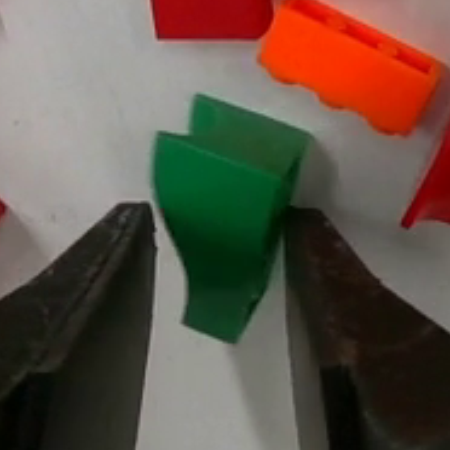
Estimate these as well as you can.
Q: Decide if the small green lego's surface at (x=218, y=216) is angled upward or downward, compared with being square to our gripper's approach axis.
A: up
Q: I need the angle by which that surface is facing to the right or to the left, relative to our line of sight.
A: 26 deg left
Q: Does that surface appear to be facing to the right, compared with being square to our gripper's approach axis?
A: no
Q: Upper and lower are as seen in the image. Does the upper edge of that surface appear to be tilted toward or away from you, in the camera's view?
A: toward
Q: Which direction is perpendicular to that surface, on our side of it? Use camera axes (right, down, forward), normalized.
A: x=-0.38, y=0.47, z=-0.80
